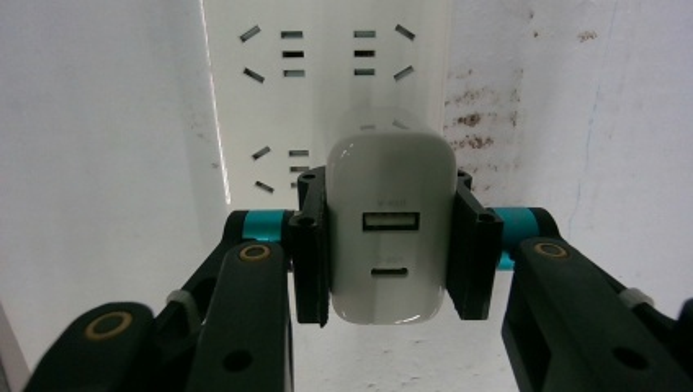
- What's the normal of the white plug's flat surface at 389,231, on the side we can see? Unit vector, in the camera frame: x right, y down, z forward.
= (0.01, 0.28, -0.96)
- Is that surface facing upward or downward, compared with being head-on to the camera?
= down
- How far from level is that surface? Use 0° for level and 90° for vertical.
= 4 deg
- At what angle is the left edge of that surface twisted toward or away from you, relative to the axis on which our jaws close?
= 0 deg
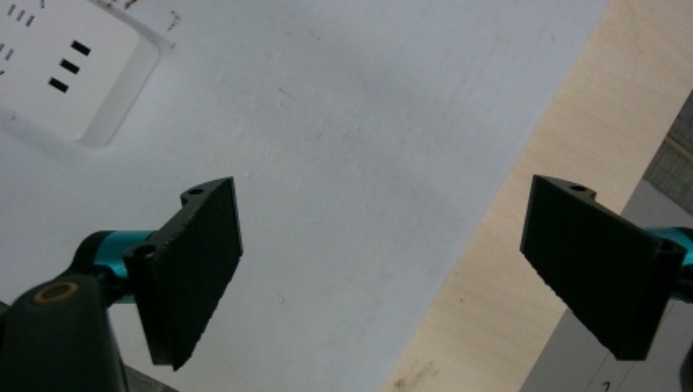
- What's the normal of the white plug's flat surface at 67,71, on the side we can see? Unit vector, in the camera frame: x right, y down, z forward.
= (0.06, 0.03, -1.00)
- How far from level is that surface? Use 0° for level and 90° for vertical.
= 1 deg
